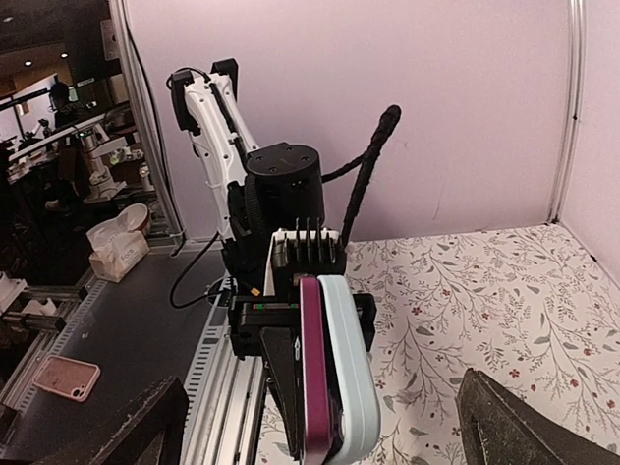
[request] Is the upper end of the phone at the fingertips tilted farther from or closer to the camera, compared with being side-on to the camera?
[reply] farther from the camera
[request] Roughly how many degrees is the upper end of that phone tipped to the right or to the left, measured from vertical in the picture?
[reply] to the left by 1 degree
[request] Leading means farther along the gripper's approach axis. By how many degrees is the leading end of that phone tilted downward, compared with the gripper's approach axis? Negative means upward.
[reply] -18
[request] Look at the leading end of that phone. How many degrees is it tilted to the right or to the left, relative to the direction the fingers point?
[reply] to the left by 1 degree
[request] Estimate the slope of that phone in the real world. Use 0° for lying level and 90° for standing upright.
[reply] 12 degrees
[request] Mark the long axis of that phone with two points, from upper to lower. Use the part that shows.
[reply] (313,277) and (317,464)
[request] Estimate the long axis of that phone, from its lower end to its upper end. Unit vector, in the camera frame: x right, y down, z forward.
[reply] [-0.01, -0.69, 0.72]
